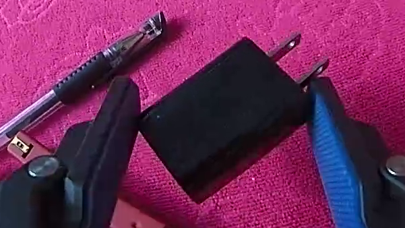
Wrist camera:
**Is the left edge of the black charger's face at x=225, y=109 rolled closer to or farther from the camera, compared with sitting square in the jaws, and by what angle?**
11° farther

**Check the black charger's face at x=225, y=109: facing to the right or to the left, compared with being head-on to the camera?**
Left

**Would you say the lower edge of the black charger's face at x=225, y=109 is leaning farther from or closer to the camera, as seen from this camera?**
Closer

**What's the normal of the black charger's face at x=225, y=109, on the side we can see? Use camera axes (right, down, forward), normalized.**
[-0.23, -0.40, -0.89]

